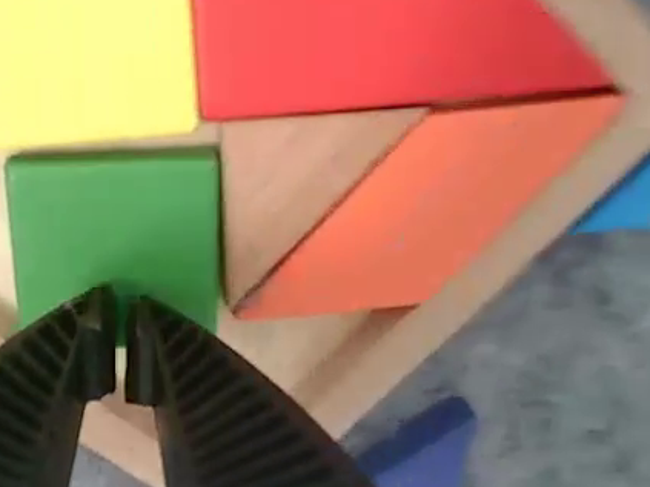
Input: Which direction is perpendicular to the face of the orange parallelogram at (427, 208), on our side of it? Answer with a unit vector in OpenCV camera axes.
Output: (0.30, 0.41, -0.86)
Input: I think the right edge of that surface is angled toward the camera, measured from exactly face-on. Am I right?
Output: no
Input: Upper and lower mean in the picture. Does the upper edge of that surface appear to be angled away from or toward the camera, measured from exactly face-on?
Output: toward
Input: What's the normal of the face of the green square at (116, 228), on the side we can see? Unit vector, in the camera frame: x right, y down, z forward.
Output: (0.26, 0.43, -0.86)
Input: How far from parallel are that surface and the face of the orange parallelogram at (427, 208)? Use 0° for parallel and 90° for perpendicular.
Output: 2°
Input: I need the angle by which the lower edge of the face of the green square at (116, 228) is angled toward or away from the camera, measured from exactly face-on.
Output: 25° away
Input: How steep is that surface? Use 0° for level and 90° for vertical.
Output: 1°
